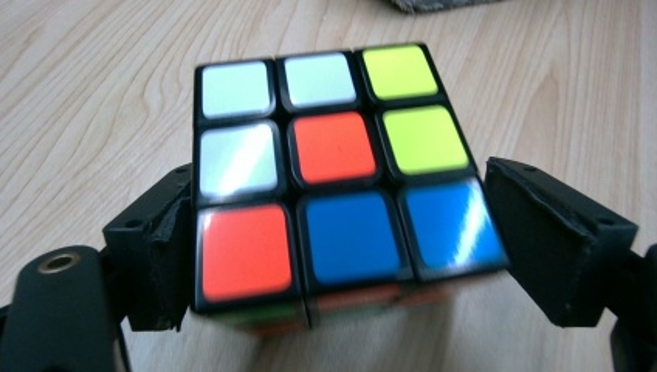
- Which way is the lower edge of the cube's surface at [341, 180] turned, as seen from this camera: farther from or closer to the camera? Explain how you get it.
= Normal (right, down, forward): (-0.01, -0.46, -0.89)
Result: Closer to the camera.
